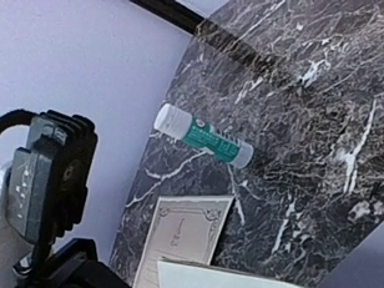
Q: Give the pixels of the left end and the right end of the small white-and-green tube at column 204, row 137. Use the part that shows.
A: column 158, row 114 and column 250, row 160
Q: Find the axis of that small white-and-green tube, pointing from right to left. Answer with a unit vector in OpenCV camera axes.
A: [-0.84, -0.41, -0.34]
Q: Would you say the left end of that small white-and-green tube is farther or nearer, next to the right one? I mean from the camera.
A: Nearer
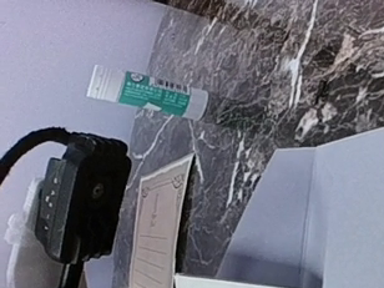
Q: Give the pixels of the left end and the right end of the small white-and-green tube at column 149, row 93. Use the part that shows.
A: column 90, row 81 and column 207, row 106
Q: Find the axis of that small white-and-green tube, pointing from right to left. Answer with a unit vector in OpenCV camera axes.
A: [-0.93, -0.21, -0.29]
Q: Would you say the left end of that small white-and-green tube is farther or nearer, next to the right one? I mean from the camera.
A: Nearer
